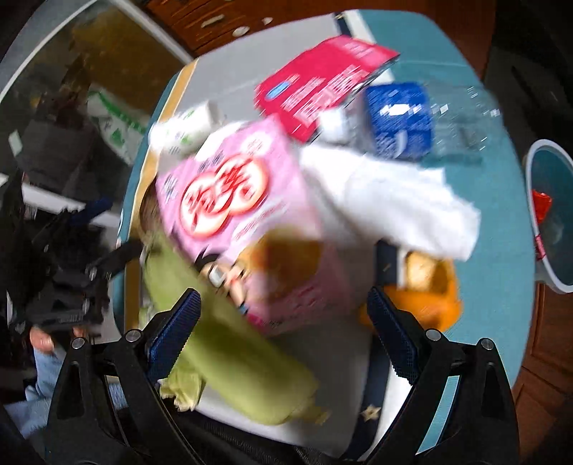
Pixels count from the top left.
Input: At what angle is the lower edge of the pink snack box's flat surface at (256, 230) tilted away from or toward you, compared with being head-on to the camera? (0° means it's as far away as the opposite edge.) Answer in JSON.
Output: {"direction": "toward", "degrees": 4}
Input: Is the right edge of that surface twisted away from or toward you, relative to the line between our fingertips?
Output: Toward.
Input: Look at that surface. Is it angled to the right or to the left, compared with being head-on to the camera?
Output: Left.
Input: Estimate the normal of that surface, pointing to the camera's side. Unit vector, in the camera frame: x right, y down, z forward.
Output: [-0.22, -0.06, -0.97]
